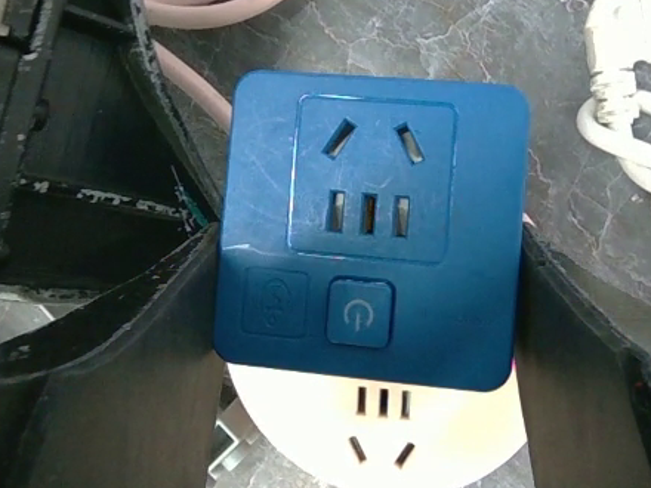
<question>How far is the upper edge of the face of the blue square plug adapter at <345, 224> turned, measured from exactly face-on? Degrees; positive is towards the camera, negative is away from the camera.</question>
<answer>1</answer>
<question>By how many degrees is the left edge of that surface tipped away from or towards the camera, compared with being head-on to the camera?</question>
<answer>9° away</answer>
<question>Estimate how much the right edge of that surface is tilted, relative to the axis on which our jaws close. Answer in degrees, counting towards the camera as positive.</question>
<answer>6</answer>
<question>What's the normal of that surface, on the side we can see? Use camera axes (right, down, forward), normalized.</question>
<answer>x=-0.18, y=0.05, z=-0.98</answer>
